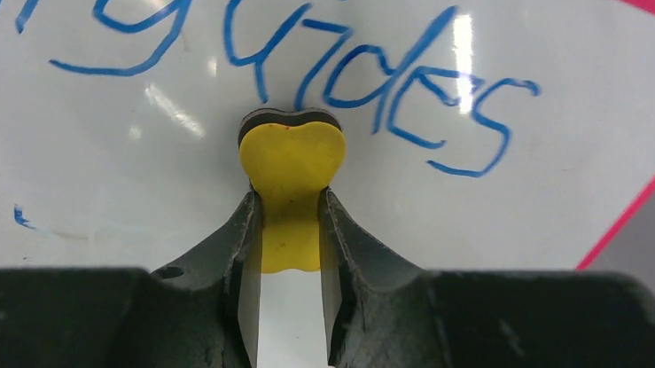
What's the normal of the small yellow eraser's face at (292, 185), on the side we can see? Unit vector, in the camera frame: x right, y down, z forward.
x=0.15, y=0.43, z=-0.89
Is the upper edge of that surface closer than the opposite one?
yes
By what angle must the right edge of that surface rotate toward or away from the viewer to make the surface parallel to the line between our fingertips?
turn it toward the viewer by 4°
